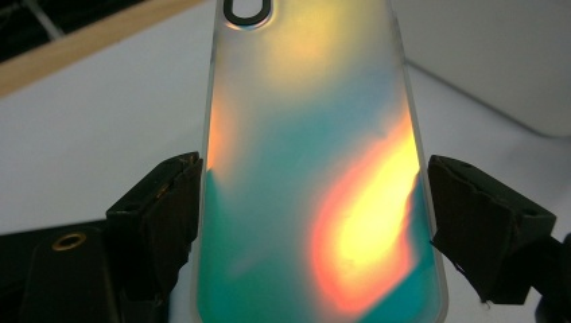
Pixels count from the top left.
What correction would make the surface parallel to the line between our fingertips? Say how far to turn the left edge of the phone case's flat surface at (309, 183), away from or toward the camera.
turn it 2 deg toward the camera
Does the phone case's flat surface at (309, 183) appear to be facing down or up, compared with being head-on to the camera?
up
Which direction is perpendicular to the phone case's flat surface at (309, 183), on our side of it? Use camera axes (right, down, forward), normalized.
(-0.04, -0.30, -0.95)
